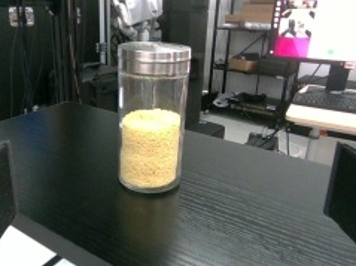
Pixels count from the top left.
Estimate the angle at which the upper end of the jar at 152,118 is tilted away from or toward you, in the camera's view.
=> Toward by 22°
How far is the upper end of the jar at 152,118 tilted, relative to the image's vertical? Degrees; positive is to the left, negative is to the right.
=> -2
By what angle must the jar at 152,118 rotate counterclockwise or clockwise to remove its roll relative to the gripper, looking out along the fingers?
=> Turn it CCW by 1°
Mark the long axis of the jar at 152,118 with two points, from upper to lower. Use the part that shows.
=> 155,42 and 149,192
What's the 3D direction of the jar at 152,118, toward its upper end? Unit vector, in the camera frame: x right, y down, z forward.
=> x=0.06, y=-0.92, z=-0.39
